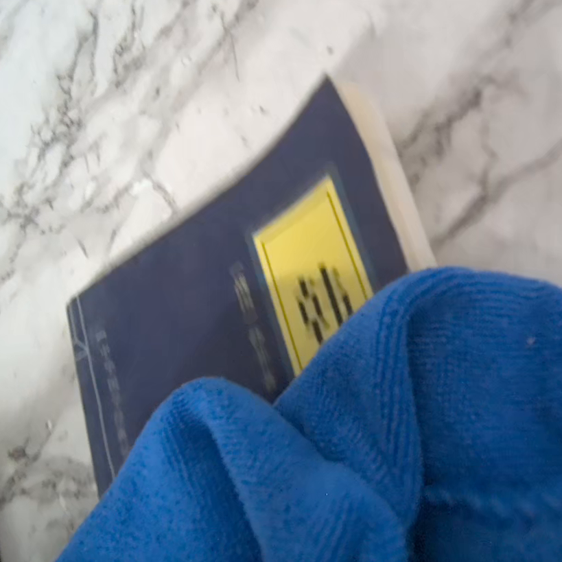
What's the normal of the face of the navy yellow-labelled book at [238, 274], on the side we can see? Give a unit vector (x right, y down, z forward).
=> (-0.63, -0.10, -0.77)
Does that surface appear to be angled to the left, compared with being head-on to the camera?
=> Yes
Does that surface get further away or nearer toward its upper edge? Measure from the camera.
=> Further away
